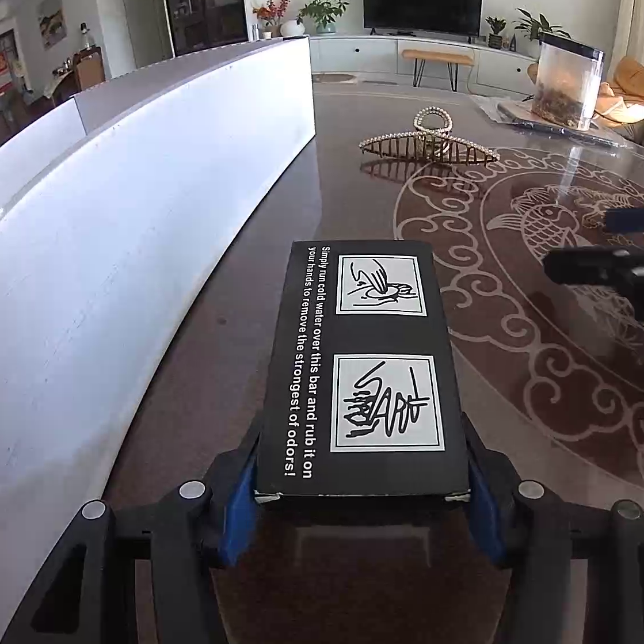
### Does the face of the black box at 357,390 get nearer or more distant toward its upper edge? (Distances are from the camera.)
More distant.

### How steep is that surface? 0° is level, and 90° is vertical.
1°.

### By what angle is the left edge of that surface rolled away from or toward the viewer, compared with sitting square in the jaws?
1° away from the viewer.

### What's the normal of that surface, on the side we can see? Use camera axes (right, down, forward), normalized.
[-0.08, -0.63, -0.77]

